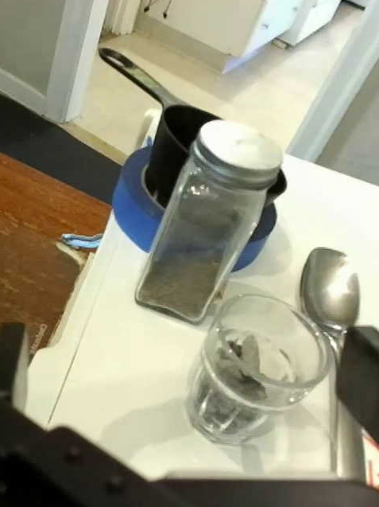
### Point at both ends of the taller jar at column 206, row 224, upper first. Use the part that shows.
column 250, row 126 and column 164, row 315

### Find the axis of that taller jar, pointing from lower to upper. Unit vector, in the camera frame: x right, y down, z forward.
(0.33, -0.75, -0.57)

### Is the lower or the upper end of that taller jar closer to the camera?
Upper.

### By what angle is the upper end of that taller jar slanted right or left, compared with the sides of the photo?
Right by 25°.

